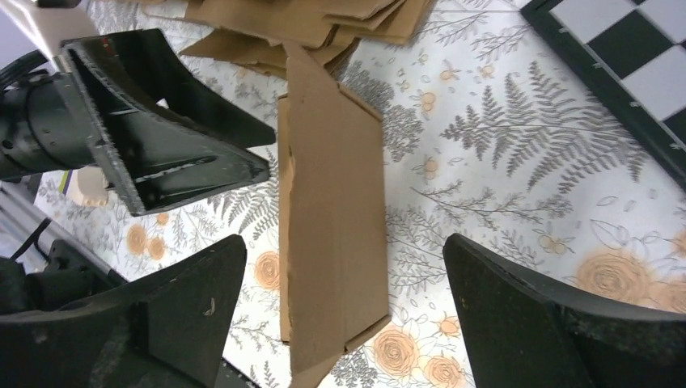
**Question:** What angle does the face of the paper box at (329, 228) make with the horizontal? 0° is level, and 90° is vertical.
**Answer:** 87 degrees

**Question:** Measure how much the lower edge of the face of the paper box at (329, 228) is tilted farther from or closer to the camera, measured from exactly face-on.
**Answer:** Closer to the camera by 3 degrees

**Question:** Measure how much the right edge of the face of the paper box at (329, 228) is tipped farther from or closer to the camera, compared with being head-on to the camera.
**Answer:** Farther from the camera by 60 degrees

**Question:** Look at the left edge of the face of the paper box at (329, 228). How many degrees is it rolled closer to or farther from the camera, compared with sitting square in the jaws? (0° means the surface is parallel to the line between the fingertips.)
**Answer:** Closer to the camera by 64 degrees

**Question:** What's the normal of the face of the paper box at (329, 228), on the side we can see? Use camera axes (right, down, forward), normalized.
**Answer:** [0.89, -0.08, -0.46]

